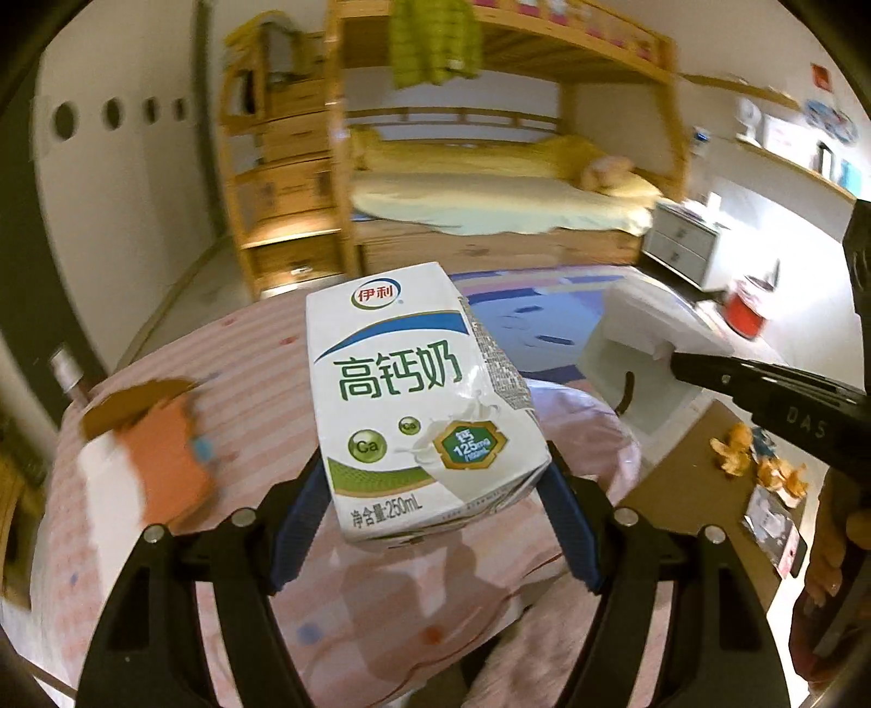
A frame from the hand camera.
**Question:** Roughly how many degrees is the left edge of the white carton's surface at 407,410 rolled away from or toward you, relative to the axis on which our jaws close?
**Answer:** 1 degree toward me

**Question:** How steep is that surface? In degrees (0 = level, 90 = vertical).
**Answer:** 17 degrees

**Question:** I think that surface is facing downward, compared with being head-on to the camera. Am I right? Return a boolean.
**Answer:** False

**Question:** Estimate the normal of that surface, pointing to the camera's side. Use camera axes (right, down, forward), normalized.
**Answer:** [0.03, -0.59, -0.80]

